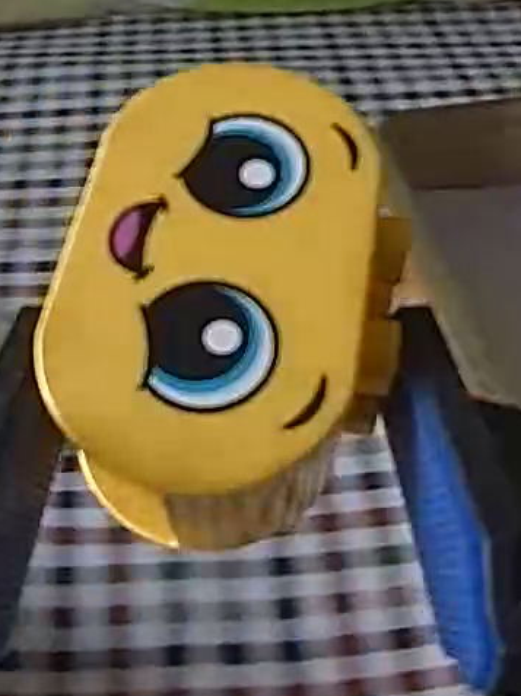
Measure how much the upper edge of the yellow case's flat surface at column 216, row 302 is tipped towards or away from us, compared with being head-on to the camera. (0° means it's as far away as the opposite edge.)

28 degrees away

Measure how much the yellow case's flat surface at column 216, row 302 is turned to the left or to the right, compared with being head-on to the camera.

2 degrees left

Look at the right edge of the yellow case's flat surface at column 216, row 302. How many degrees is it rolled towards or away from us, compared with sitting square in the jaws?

3 degrees towards

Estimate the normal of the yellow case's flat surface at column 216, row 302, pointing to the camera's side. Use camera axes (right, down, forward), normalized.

(0.00, -0.42, -0.91)

